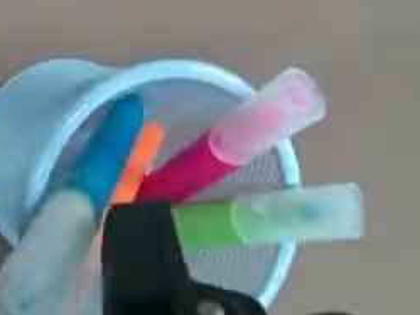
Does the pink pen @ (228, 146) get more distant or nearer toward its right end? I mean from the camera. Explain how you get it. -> Ends: right (319, 88); left (140, 204)
Axis, left to right (right, down, forward): x=0.67, y=-0.44, z=-0.60
Result: nearer
